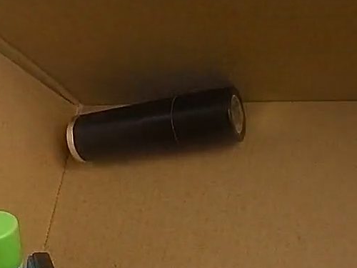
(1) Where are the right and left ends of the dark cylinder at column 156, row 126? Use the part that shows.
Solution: column 244, row 111 and column 67, row 142
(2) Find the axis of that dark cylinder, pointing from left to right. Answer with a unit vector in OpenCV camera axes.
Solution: x=0.88, y=-0.14, z=-0.45
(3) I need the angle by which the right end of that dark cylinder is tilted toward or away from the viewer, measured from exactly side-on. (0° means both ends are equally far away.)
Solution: 30° toward
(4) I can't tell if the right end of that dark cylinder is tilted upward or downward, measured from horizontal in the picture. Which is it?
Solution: up
